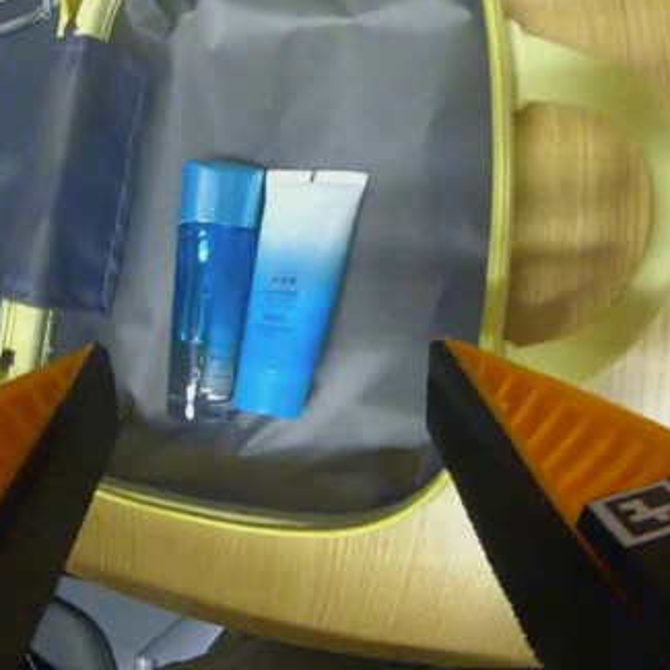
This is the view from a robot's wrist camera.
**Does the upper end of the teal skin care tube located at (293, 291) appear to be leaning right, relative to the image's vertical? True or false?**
true

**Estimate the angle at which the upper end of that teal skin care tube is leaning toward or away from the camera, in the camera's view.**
away by 4°

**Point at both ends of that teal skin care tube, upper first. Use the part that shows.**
(319, 166) and (264, 415)

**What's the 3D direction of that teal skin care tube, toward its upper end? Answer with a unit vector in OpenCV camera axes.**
x=0.17, y=-0.99, z=0.01

